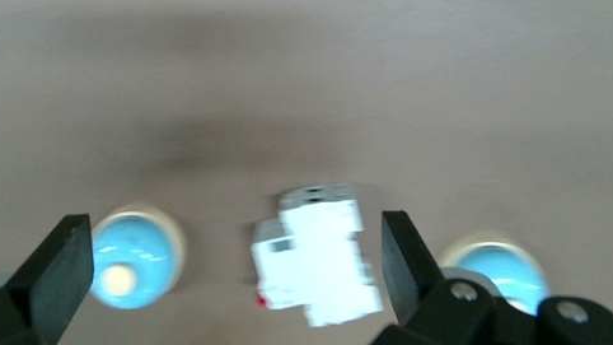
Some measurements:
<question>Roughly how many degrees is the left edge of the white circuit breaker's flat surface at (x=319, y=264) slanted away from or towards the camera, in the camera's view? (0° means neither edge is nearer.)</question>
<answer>towards the camera by 2 deg</answer>
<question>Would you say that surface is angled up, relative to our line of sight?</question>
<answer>no</answer>
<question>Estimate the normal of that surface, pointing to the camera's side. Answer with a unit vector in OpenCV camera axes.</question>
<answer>(0.01, 0.29, -0.96)</answer>
